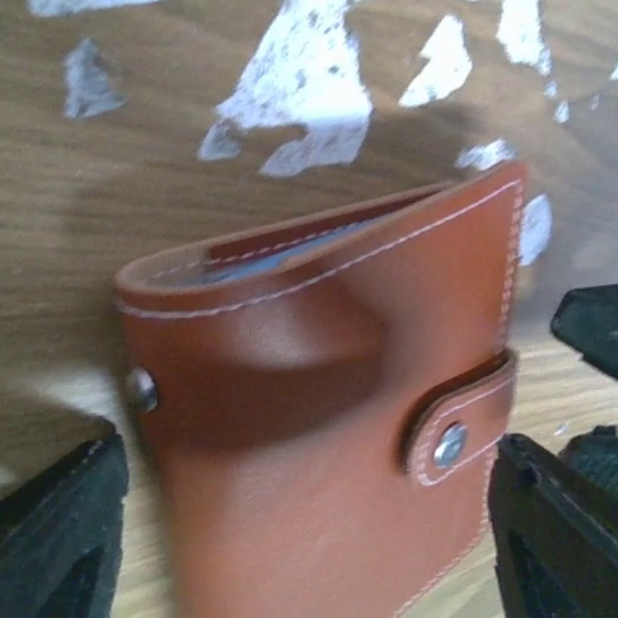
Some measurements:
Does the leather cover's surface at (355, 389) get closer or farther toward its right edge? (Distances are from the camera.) Farther.
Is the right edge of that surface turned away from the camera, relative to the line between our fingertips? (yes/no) Yes.
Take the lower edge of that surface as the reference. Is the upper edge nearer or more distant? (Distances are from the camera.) Nearer.
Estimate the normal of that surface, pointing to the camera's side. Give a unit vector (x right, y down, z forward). (0.60, 0.39, -0.70)
